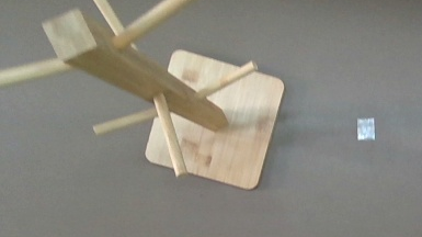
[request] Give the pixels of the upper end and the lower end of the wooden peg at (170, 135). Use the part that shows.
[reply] (158, 94) and (182, 175)
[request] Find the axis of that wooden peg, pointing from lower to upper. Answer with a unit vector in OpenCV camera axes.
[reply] x=-0.24, y=-0.87, z=0.42
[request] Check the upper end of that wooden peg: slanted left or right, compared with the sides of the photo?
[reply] left
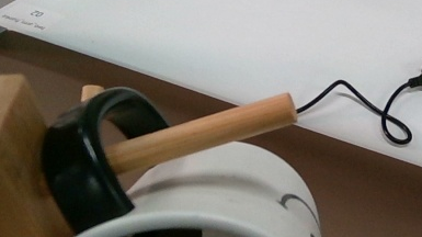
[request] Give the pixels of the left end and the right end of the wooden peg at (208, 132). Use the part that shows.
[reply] (108, 162) and (295, 106)
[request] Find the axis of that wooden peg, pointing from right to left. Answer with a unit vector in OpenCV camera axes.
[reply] x=-0.91, y=0.25, z=0.34
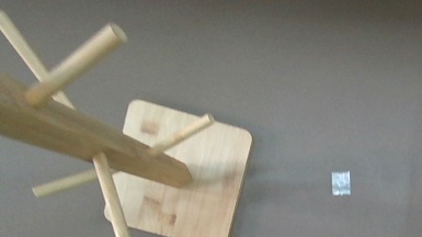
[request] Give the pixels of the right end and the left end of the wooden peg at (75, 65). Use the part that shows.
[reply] (121, 29) and (28, 102)
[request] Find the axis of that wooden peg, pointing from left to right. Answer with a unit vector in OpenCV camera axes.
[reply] x=0.75, y=-0.50, z=-0.43
